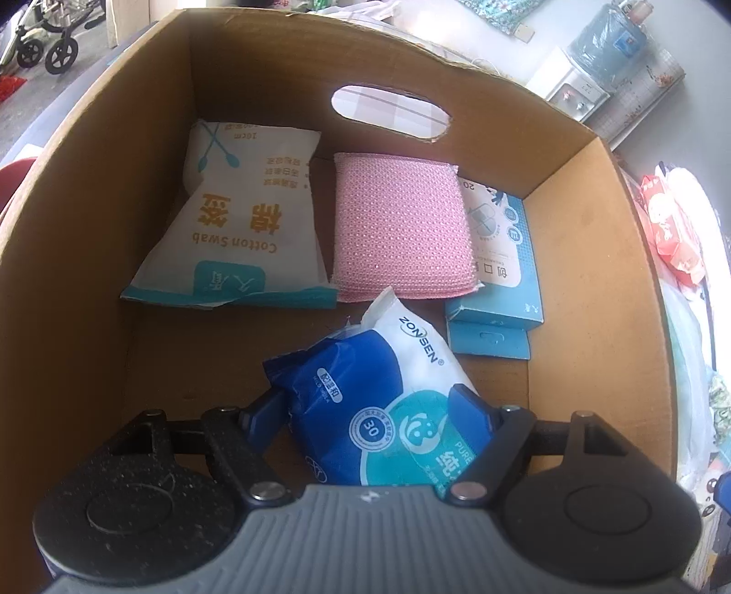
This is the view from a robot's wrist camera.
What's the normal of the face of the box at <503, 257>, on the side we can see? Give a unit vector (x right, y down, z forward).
[0.27, -0.32, -0.91]
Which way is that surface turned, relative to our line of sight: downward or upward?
Upward
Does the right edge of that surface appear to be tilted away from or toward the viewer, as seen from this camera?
Away from the viewer
